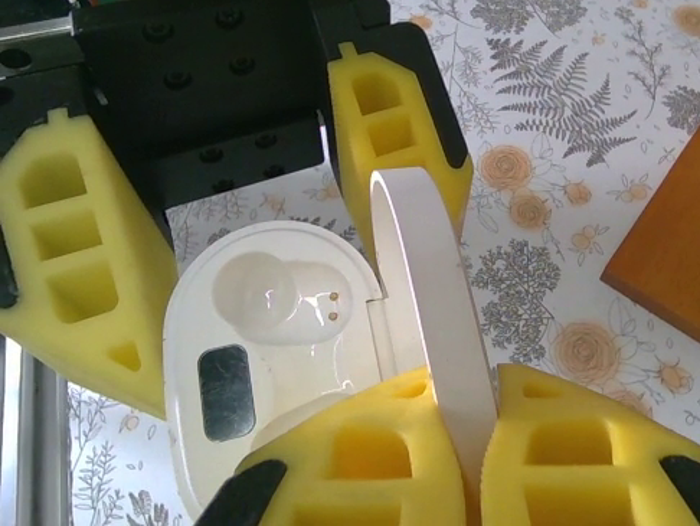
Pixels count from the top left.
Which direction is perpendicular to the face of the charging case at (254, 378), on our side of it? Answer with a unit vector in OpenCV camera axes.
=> (-0.02, -0.24, -0.97)
